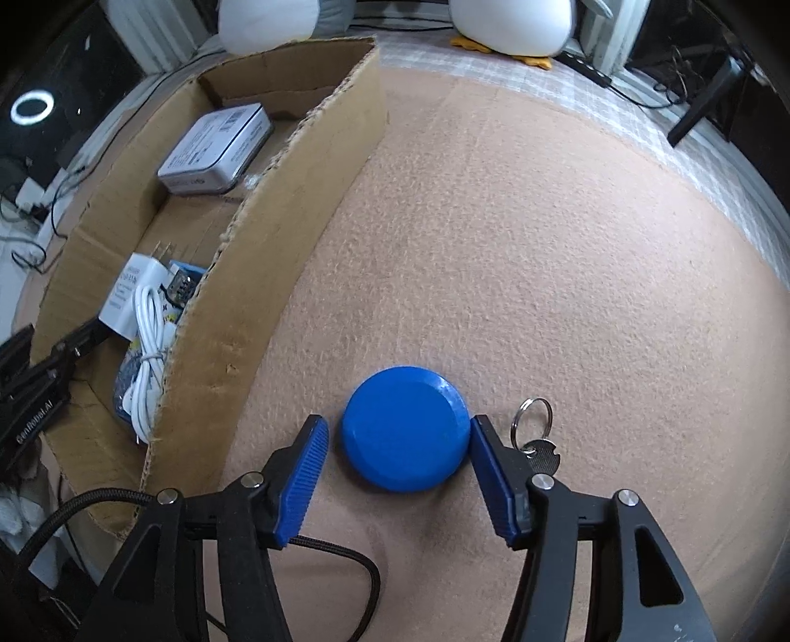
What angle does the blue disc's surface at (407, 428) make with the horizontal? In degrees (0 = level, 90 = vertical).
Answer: 0 degrees.
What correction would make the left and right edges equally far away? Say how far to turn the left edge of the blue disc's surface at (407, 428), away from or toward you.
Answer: Turn it toward me by 2 degrees.
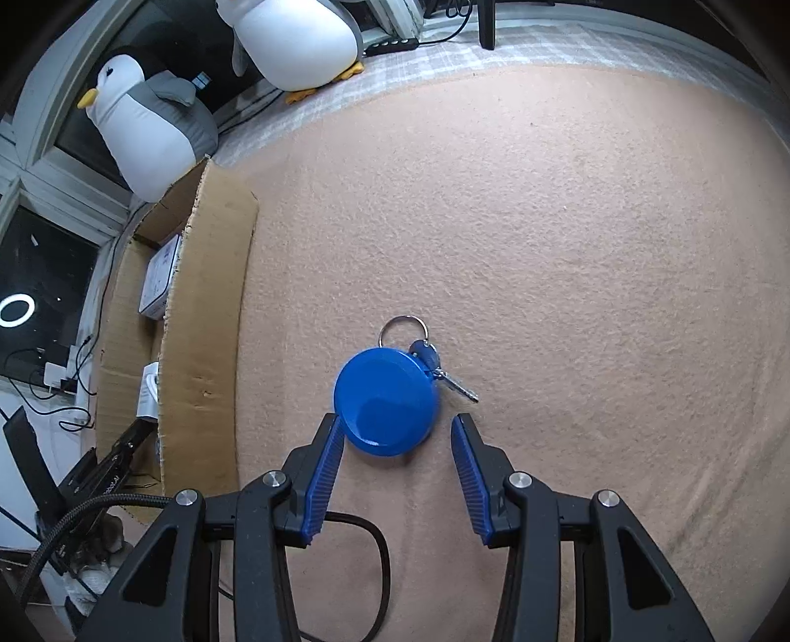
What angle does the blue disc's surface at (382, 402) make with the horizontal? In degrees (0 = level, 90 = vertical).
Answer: 6 degrees.
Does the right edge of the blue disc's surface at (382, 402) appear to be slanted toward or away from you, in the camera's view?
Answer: Toward.
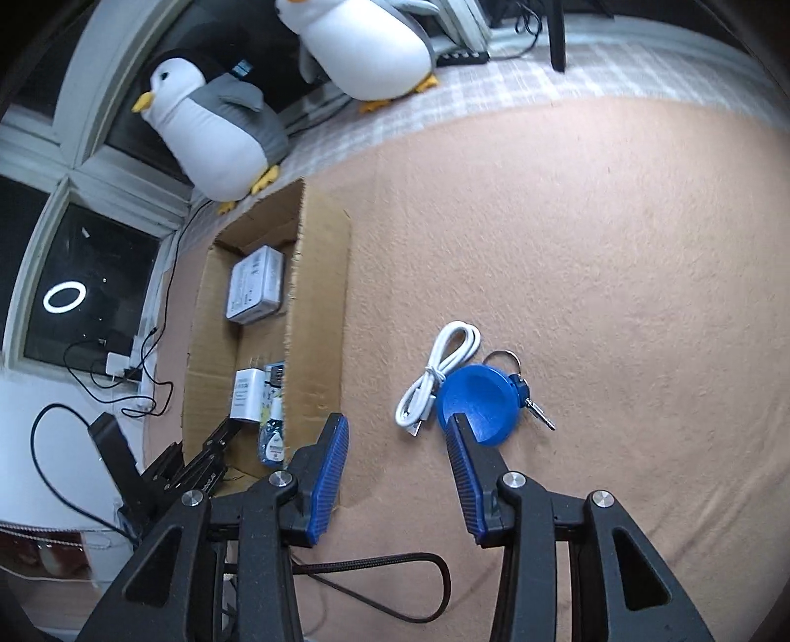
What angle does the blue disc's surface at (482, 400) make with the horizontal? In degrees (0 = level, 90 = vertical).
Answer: 5 degrees.
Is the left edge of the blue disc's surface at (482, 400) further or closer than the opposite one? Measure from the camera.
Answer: Further.
